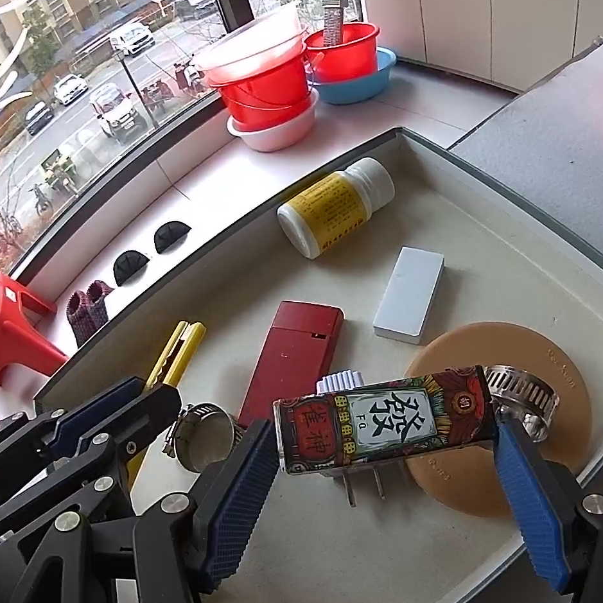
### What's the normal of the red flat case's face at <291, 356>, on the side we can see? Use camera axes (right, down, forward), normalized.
(-0.30, -0.53, -0.79)

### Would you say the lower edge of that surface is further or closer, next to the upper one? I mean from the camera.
closer

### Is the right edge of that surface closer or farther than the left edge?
closer

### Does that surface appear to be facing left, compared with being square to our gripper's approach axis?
yes

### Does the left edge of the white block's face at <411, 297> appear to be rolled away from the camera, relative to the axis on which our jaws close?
yes

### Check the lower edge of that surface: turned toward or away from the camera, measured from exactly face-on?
toward

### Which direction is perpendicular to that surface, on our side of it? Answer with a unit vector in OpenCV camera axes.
(-0.32, -0.53, -0.78)

